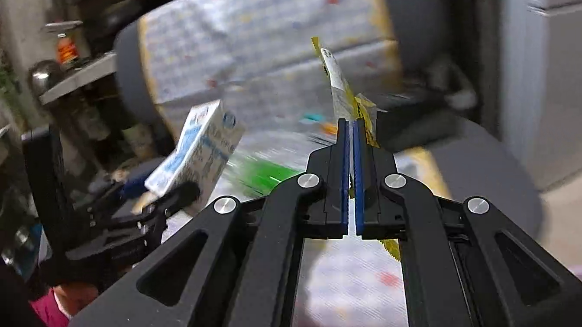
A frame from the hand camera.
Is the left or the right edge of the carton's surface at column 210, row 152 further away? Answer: right
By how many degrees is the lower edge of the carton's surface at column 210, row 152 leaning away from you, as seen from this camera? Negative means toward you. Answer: 1
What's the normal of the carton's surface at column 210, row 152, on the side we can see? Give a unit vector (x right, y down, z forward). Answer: (0.75, 0.00, -0.66)
